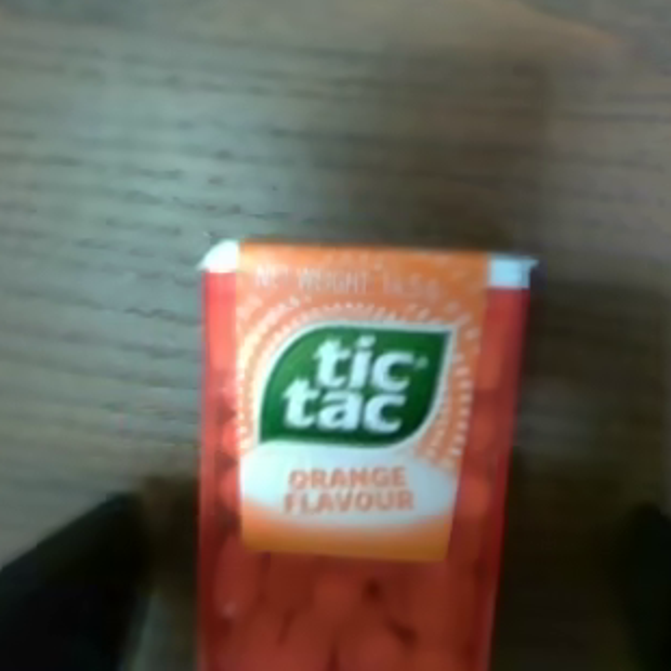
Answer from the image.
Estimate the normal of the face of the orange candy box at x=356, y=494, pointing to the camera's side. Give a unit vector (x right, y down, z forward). x=-0.07, y=0.21, z=-0.98
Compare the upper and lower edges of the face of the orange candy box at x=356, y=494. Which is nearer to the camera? The upper edge.
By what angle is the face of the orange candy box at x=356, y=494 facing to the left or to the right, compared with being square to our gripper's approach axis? To the right by 3 degrees.
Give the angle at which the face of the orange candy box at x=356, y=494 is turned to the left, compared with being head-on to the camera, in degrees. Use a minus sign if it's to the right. 2
